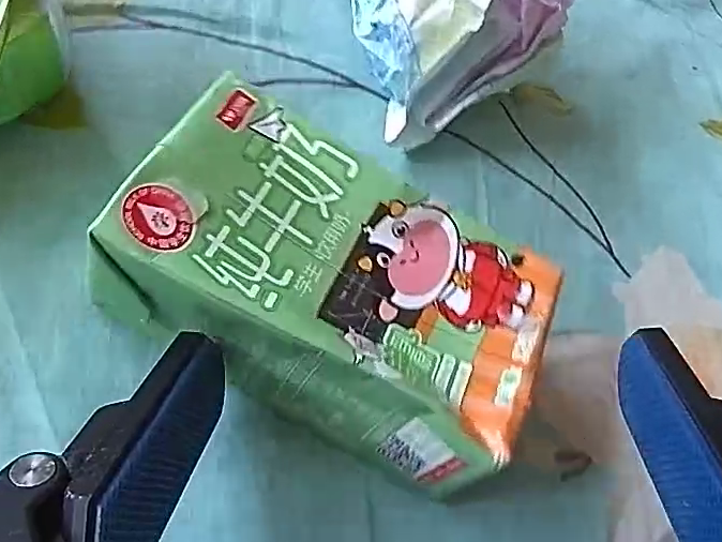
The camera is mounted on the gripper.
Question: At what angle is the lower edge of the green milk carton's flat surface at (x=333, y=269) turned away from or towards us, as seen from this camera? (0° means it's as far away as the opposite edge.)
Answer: towards by 25 degrees

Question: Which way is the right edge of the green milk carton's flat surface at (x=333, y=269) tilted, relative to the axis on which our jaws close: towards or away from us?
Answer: away

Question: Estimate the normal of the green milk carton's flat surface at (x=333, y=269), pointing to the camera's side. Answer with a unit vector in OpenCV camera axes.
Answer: [0.27, -0.41, -0.87]

